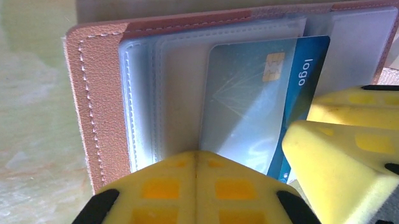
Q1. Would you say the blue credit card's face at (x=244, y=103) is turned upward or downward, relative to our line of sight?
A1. down

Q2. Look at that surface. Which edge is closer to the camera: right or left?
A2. left

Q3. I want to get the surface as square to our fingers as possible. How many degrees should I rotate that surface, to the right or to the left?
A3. turn it 25° left

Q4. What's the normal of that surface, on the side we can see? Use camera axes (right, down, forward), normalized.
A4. [0.42, 0.51, -0.75]

